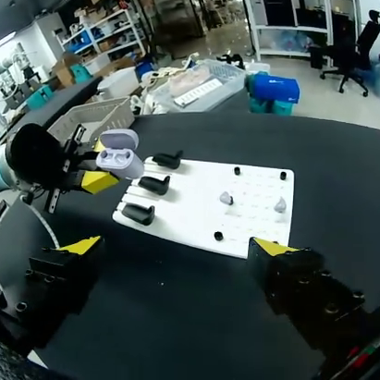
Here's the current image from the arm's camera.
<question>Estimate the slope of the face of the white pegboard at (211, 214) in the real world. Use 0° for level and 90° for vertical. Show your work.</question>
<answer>Normal (right, down, forward): x=-0.25, y=-0.57, z=-0.79
Up: x=-0.25, y=-0.57, z=-0.79
Result: 0 degrees.</answer>
